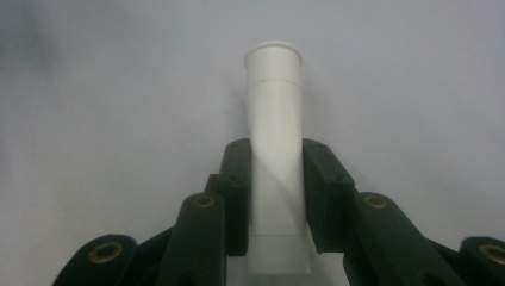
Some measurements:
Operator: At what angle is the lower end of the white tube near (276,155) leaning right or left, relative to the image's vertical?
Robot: right by 2 degrees
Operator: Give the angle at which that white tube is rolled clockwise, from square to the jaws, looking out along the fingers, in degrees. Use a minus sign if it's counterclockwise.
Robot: -1
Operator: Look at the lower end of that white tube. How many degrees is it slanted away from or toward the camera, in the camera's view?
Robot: toward by 14 degrees
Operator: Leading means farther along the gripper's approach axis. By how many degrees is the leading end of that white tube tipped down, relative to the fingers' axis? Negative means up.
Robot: -58
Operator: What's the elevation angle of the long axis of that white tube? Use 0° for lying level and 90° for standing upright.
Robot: 11 degrees
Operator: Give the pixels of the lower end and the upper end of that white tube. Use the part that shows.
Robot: (280,273) and (272,41)
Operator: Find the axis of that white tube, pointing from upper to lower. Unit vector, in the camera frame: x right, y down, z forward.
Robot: x=0.01, y=0.97, z=-0.25
